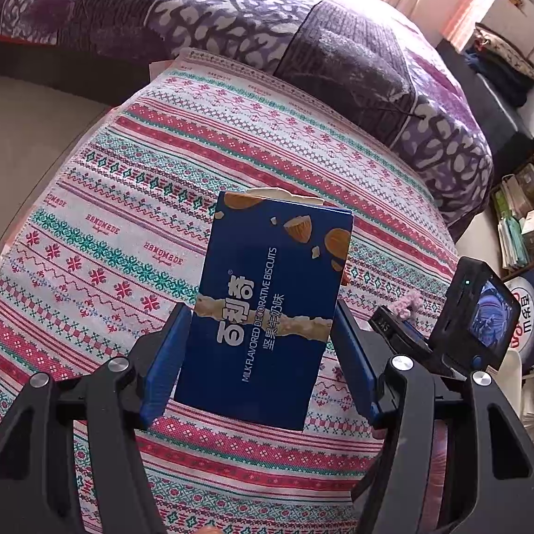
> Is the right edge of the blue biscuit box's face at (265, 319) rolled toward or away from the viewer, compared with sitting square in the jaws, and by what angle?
3 degrees toward
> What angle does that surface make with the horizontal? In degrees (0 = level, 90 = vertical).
27 degrees
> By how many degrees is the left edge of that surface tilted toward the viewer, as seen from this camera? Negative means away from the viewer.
-1
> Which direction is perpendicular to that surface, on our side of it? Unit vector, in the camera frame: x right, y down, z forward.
(-0.02, -0.02, -1.00)
